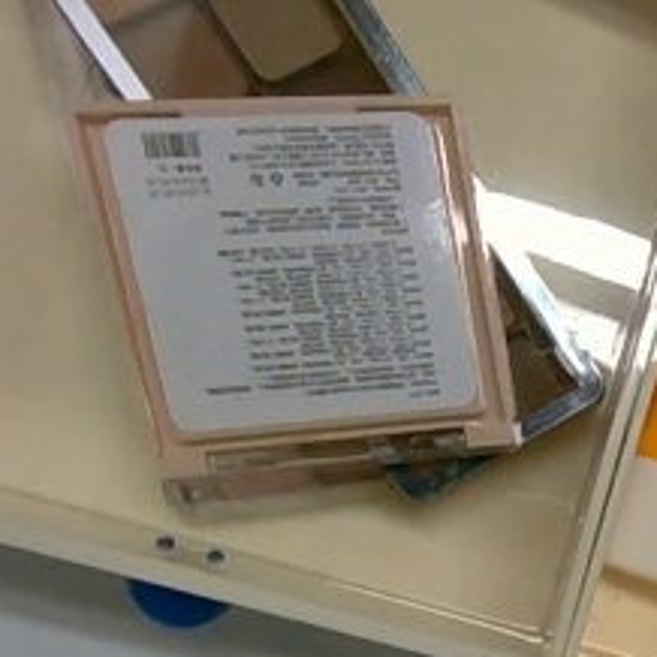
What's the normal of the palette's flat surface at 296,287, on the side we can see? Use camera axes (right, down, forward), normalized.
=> x=-0.16, y=-0.14, z=-0.98
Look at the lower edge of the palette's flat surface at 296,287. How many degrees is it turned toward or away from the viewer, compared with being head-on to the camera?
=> Toward the viewer by 10 deg.
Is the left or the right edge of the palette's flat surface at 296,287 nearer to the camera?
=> The right edge.
